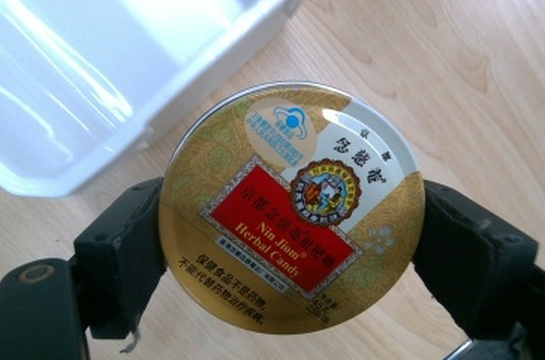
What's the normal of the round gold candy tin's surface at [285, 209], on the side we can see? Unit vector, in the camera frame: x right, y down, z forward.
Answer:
[0.09, 0.28, -0.96]
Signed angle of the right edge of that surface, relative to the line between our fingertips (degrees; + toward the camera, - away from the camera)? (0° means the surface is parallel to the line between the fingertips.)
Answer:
-3
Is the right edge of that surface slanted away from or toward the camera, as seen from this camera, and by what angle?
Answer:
7° away
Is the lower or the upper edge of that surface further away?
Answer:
Lower
